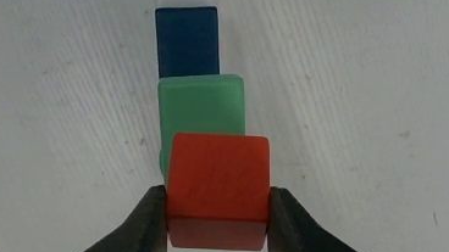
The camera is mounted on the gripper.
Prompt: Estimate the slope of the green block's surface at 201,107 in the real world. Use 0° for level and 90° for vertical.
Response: 3 deg.

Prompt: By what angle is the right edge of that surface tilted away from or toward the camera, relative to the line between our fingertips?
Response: Away by 6 deg.

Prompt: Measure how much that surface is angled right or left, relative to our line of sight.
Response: Right by 3 deg.

